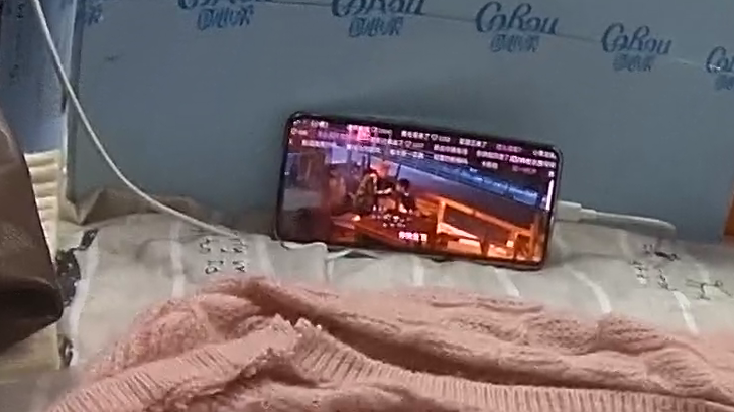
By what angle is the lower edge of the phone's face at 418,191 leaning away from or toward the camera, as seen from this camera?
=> Toward the camera by 8 degrees
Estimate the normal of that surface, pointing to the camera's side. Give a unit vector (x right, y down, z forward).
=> x=0.04, y=-0.11, z=-0.99
